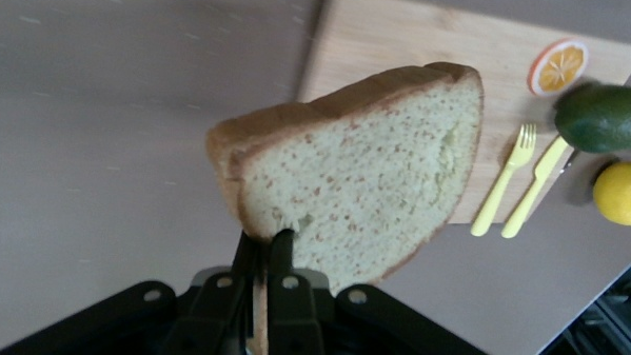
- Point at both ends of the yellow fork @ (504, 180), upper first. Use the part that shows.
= (536, 124) and (474, 235)
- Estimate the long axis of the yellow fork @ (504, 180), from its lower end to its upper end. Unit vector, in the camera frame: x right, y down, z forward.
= x=0.17, y=-0.73, z=-0.66
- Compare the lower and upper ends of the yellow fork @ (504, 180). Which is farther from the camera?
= the lower end
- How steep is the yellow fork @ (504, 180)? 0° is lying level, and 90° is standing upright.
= 3 deg
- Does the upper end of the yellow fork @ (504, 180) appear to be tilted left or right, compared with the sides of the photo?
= right
